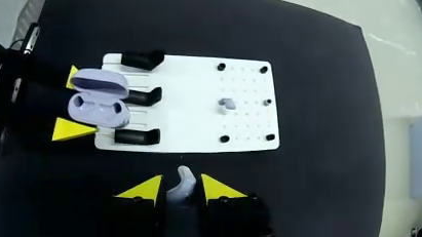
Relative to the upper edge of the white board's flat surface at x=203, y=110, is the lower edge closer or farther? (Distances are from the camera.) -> closer
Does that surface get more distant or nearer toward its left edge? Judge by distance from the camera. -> nearer
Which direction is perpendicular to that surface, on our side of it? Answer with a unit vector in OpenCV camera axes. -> [0.23, -0.20, -0.95]
